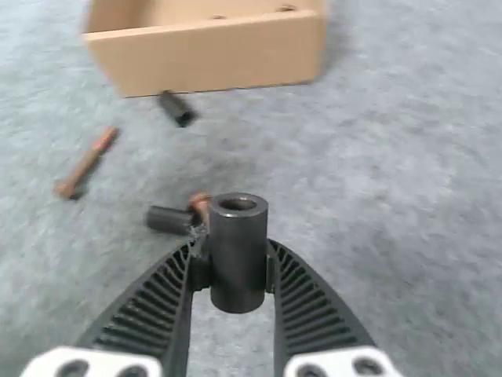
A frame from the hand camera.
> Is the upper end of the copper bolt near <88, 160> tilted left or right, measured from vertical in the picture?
Right.
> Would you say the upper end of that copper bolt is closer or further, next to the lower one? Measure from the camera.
Further.
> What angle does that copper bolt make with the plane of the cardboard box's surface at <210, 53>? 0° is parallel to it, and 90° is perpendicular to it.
69°.
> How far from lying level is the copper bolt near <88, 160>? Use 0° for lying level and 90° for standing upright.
5°.
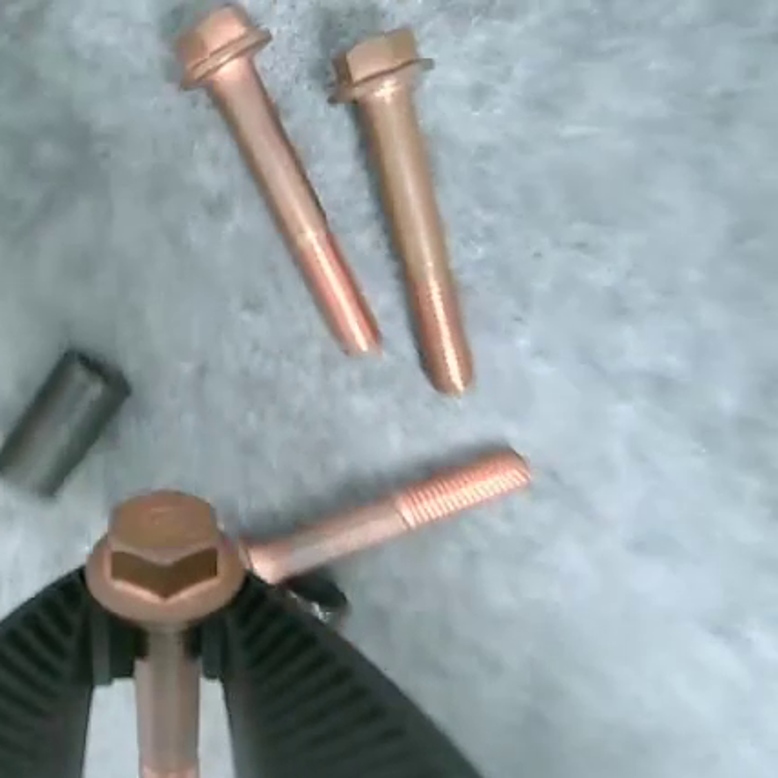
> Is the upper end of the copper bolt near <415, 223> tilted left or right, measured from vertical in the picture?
Left.
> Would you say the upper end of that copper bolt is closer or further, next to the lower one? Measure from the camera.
Closer.
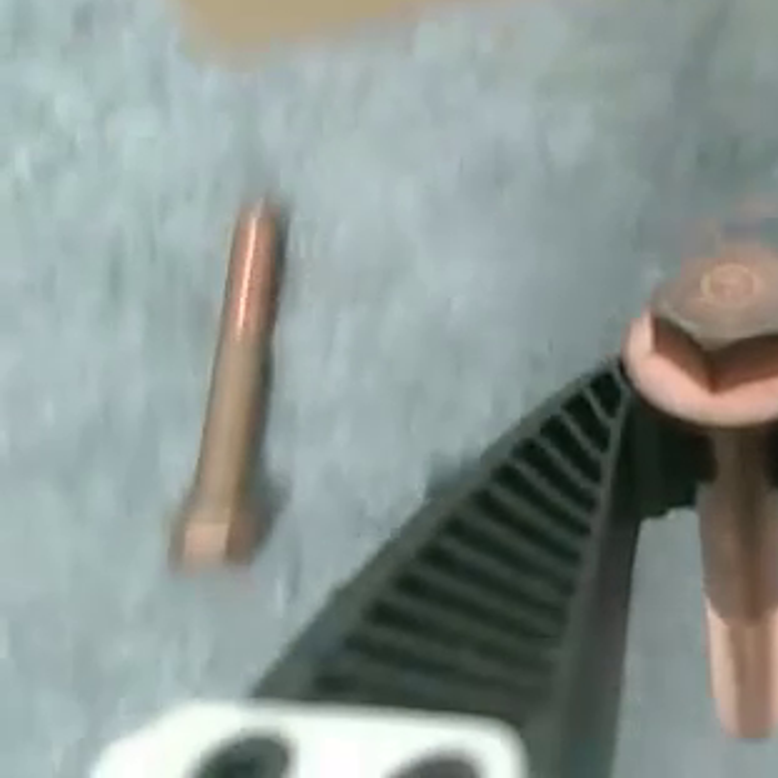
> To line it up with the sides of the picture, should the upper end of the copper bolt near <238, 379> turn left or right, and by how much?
Turn it 8° left.
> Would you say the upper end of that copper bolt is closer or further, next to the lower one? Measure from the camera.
Further.
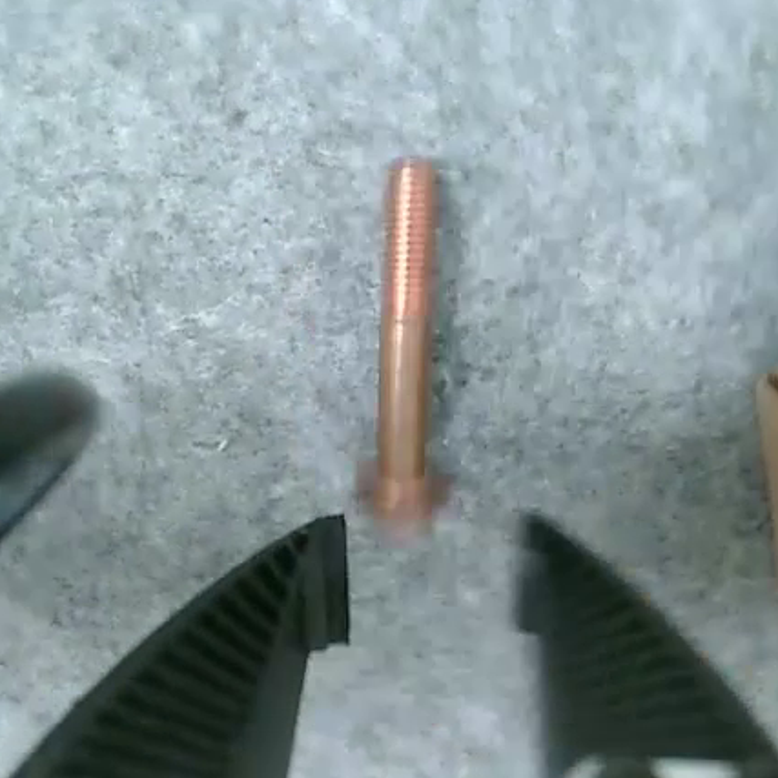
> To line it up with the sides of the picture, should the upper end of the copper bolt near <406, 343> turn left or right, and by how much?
Turn it 2° left.
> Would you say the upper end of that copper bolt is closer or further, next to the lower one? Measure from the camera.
Closer.
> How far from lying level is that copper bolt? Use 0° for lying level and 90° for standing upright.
3°.
